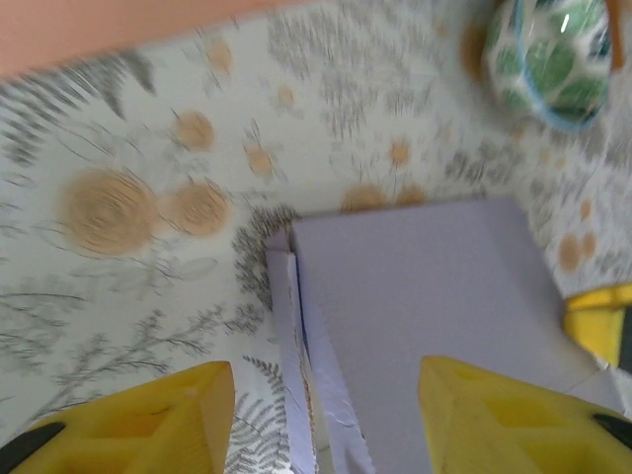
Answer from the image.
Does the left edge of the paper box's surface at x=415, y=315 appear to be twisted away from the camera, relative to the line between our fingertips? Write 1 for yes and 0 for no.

0

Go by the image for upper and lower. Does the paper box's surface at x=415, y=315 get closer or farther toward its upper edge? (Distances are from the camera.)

farther

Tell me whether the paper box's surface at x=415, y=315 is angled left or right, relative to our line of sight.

right

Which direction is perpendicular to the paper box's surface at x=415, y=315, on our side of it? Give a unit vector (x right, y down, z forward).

[0.42, -0.42, -0.80]

